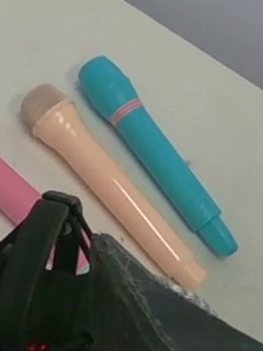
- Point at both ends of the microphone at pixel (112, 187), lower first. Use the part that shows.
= (199, 285) and (29, 92)
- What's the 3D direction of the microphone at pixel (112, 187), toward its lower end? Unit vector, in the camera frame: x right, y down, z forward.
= x=0.66, y=0.75, z=-0.08
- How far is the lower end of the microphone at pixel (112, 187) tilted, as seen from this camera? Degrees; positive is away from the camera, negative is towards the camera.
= -5
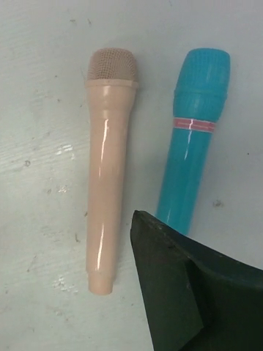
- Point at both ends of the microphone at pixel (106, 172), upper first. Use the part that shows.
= (112, 48) and (100, 294)
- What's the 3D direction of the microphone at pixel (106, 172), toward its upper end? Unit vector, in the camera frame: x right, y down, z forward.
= x=0.06, y=-0.98, z=-0.17
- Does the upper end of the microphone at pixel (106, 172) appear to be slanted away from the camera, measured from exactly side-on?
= No
